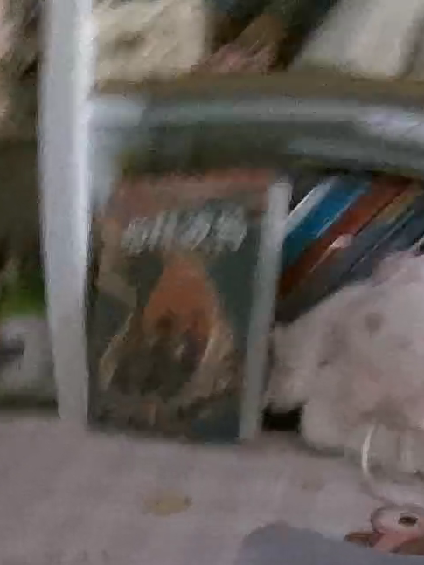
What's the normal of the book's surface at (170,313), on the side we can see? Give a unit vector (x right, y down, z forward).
(-0.51, -0.12, -0.85)
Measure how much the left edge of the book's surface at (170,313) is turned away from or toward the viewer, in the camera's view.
Away from the viewer by 34°.
